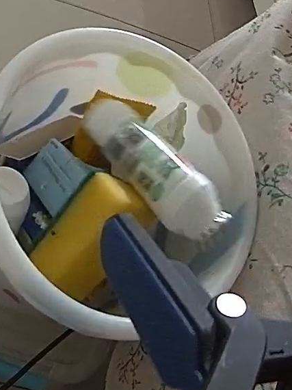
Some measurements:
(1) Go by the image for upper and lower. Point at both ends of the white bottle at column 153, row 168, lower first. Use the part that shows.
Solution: column 213, row 234 and column 89, row 103
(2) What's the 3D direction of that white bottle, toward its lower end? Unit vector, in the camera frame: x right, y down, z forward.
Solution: (0.58, 0.64, -0.51)
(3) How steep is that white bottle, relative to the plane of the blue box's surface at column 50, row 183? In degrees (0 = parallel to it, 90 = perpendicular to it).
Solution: 3 deg
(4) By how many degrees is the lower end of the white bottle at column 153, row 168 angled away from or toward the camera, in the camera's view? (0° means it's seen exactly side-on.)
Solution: 34 deg toward
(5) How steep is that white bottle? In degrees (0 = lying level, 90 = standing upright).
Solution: 29 deg
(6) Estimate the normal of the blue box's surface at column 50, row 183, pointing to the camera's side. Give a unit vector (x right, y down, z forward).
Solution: (-0.50, -0.28, -0.82)
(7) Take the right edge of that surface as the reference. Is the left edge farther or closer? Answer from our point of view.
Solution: Farther
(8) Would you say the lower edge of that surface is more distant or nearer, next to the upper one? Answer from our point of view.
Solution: Nearer
